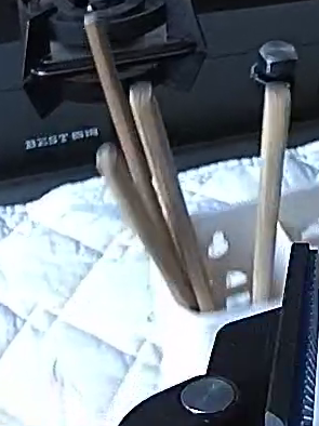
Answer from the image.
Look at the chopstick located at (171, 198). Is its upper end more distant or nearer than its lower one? nearer
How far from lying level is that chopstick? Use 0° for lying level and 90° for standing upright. 80°
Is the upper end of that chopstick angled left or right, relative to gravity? left
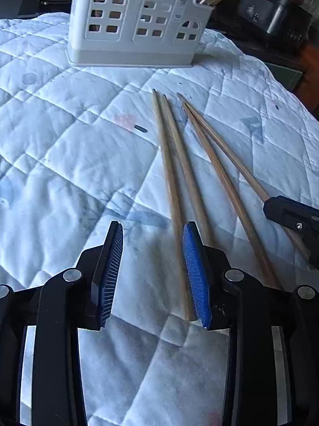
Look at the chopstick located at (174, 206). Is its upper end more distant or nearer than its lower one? more distant
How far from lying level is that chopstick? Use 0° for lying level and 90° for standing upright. 1°
